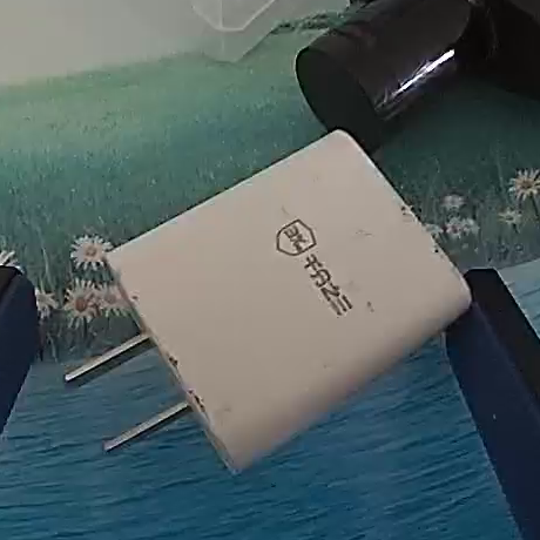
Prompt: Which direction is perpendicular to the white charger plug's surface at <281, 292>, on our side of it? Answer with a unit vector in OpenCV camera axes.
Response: (0.04, -0.33, -0.94)

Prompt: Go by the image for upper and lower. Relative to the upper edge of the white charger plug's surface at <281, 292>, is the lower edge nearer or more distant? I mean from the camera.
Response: nearer

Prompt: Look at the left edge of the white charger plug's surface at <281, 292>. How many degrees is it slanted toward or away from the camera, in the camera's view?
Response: 3 degrees toward the camera

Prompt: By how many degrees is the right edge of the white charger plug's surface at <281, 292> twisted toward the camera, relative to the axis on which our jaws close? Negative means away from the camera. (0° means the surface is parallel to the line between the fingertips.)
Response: 1

